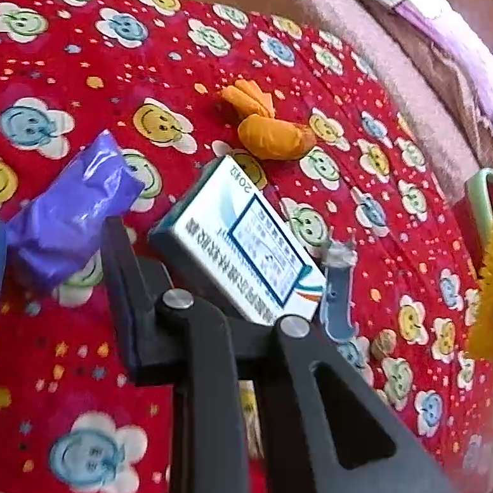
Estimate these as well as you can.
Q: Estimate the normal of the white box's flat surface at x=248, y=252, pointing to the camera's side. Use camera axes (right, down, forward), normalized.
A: x=0.68, y=-0.16, z=-0.72
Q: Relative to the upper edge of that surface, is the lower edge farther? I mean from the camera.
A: no
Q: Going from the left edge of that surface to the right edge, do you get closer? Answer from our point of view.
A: no
